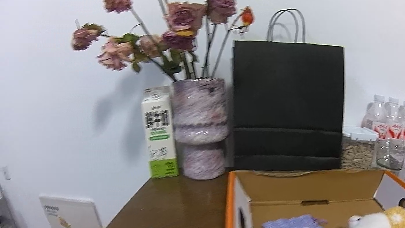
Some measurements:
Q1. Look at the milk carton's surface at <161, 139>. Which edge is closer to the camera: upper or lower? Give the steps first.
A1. Normal (right, down, forward): (0.04, 0.10, -0.99)
Result: upper

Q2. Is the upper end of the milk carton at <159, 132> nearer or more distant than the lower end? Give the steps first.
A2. Ends: upper <155, 87>; lower <165, 177>
Axis, lower to upper (right, down, forward): (-0.07, -0.99, -0.09)
Result: nearer

